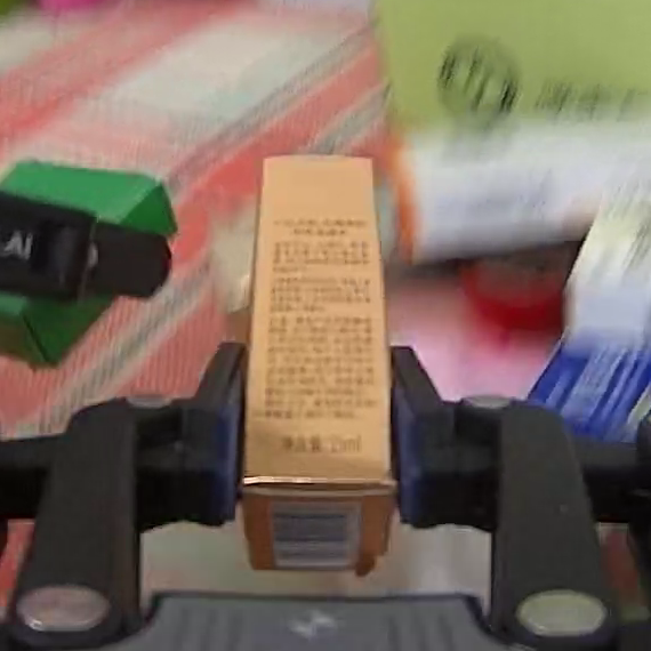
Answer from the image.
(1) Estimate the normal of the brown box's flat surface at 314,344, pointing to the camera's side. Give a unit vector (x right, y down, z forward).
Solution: [-0.03, -0.61, -0.79]
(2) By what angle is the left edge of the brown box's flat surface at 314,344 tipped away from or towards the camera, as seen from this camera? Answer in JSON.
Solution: {"direction": "away", "degrees": 3}
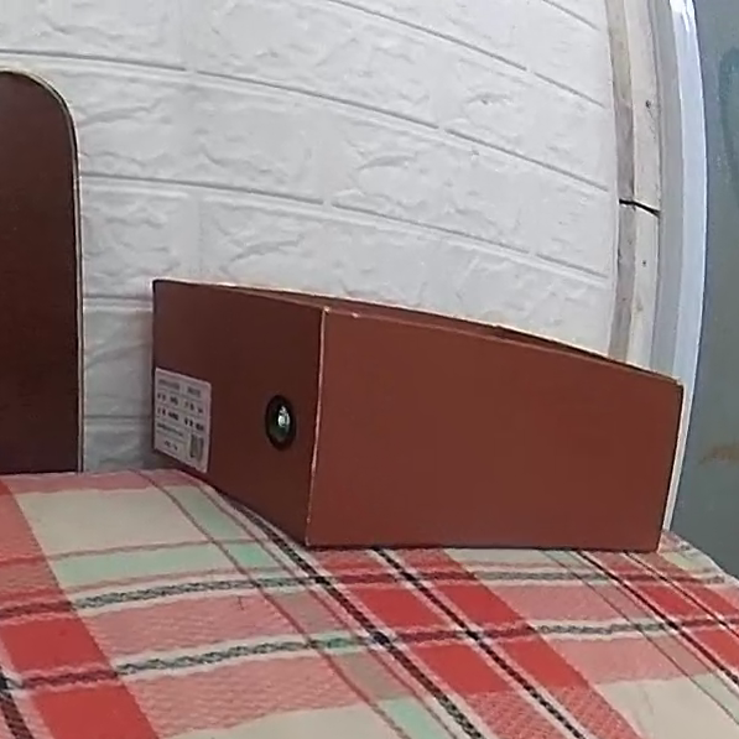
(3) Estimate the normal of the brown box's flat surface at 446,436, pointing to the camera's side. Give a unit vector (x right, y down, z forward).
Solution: [0.59, 0.18, -0.79]
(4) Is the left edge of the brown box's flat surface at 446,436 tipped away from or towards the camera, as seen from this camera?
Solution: towards
